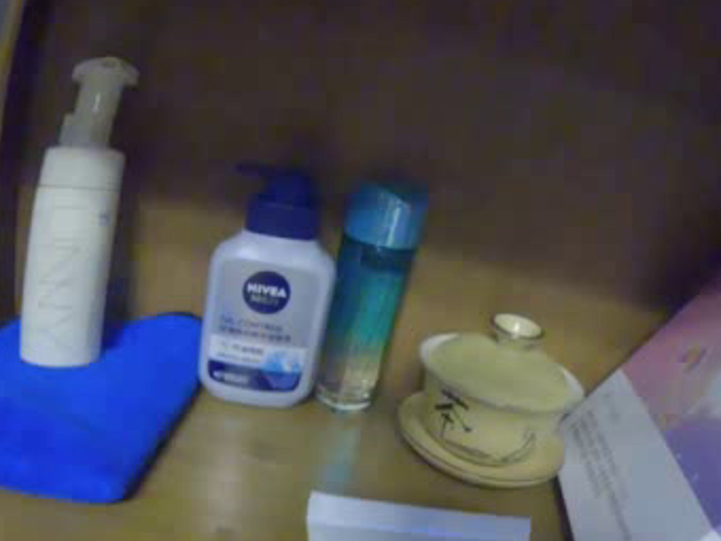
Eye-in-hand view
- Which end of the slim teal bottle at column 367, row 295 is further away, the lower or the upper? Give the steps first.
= Ends: upper column 393, row 180; lower column 342, row 410
Axis, lower to upper (right, down, forward): x=0.17, y=-0.92, z=-0.35
Result: the lower end
